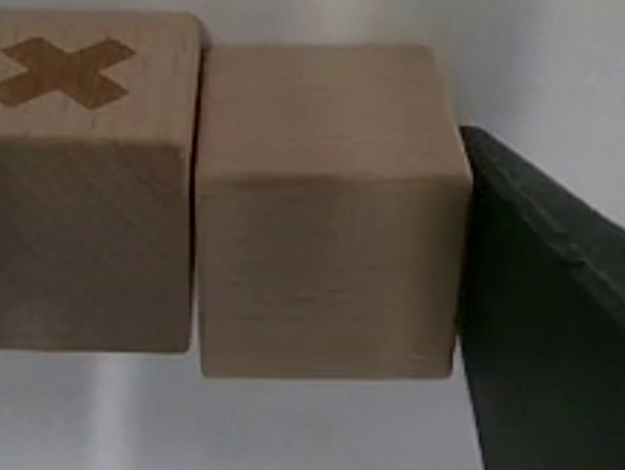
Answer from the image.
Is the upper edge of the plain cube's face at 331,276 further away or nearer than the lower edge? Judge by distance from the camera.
Nearer
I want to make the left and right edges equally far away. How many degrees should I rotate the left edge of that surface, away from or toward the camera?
Turn it 5 degrees away from the camera
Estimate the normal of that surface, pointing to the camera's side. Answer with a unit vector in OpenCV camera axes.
(0.05, 0.60, -0.80)
